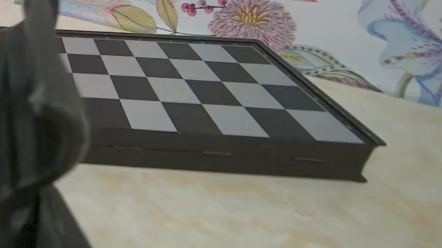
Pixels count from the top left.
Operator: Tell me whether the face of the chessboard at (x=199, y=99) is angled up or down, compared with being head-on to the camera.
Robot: up
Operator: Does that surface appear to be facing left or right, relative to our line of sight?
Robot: right
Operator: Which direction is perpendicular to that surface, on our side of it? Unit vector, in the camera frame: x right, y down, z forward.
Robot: [0.32, -0.77, -0.55]
